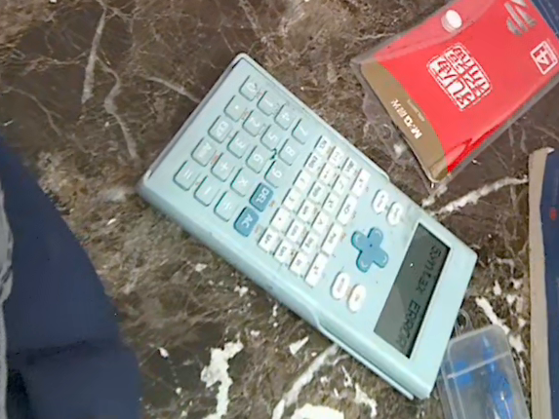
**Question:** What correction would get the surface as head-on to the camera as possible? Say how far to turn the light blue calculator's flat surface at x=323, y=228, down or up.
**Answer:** turn it 15 deg down

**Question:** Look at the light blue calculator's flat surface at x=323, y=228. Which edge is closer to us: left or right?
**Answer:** left

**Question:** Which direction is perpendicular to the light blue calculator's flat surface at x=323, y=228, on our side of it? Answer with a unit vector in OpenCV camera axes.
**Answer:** (0.44, -0.25, -0.86)

